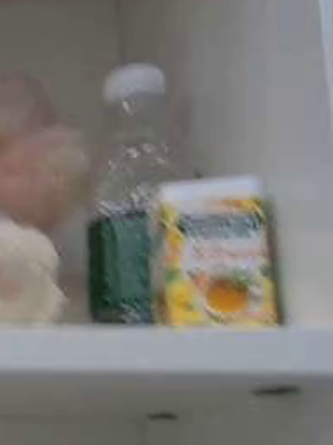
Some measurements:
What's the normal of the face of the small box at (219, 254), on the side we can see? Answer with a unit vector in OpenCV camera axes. [0.18, -0.33, -0.93]
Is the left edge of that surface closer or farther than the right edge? closer
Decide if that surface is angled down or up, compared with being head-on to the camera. up
